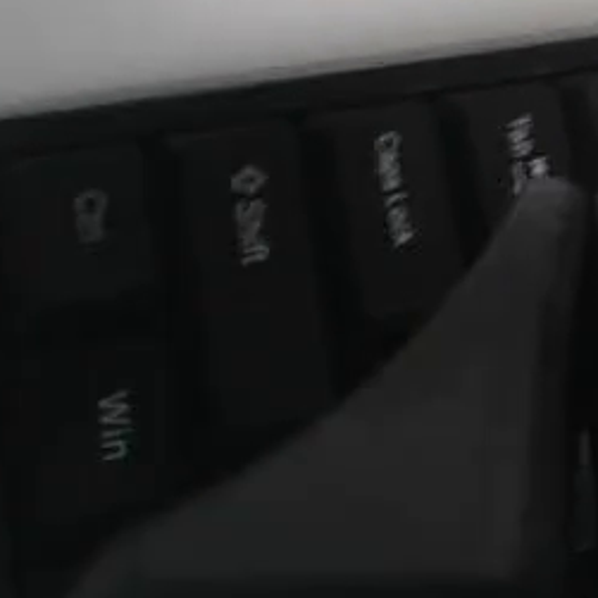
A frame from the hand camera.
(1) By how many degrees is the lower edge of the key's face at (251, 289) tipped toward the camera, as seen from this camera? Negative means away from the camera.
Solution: 11
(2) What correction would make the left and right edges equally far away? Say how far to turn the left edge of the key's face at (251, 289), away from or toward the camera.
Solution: turn it 5° away from the camera
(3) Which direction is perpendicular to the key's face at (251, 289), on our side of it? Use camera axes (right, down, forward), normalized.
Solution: (0.12, -0.18, -0.98)
